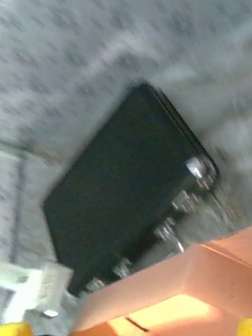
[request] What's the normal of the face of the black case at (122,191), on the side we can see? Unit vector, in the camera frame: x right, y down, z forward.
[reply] (-0.71, -0.26, -0.66)
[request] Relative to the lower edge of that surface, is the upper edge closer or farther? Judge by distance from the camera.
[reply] Farther.
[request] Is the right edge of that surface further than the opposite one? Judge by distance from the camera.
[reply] No.
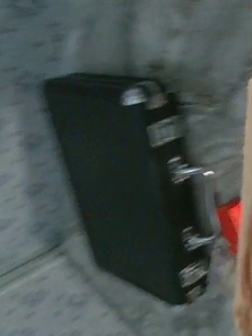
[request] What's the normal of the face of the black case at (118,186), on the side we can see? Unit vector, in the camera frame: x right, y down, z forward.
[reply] (-0.78, 0.36, -0.51)
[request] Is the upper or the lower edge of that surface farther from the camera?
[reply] Lower.
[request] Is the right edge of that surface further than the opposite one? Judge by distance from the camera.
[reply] No.
